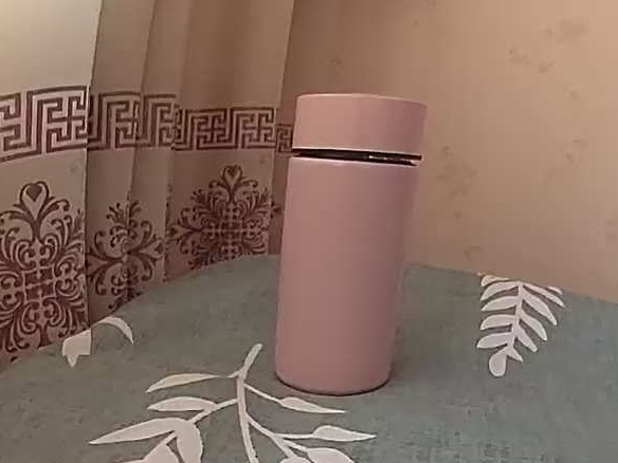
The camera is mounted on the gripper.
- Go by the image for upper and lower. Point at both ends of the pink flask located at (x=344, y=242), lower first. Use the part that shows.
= (x=338, y=394) and (x=354, y=93)
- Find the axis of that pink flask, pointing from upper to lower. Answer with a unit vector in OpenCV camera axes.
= [-0.01, 0.99, 0.16]
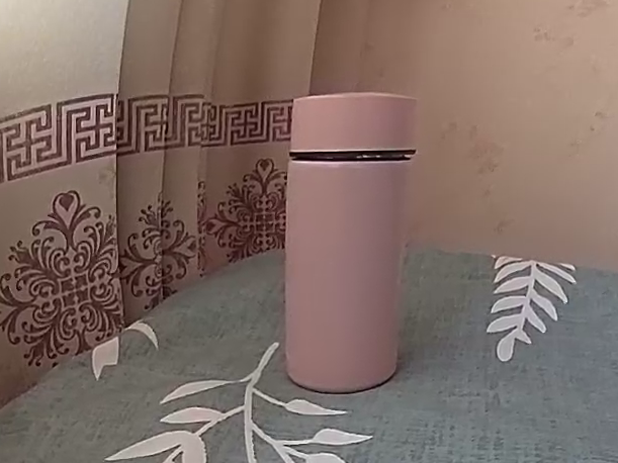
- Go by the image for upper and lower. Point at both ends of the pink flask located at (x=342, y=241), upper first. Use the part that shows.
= (x=362, y=92) and (x=331, y=393)
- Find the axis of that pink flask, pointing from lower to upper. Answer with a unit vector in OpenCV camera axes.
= [0.04, -0.98, -0.21]
